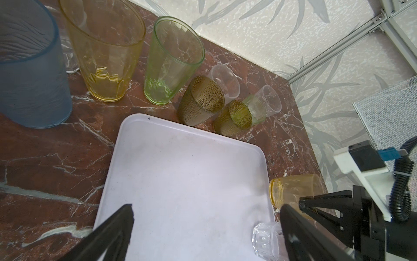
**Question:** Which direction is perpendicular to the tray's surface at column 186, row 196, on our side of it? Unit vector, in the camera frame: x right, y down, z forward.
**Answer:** [0.54, -0.35, -0.76]

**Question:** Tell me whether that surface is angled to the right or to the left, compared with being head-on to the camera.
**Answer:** To the right

